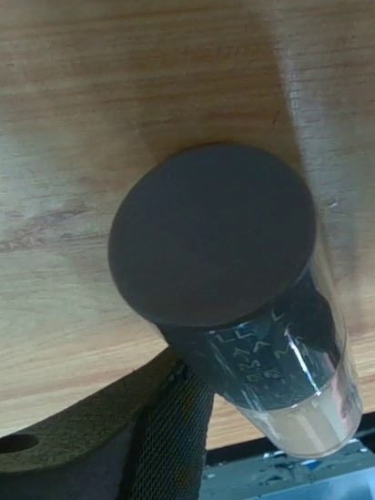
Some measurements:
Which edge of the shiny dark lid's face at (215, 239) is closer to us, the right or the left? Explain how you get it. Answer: Normal (right, down, forward): (-0.25, -0.42, -0.87)
Result: Right
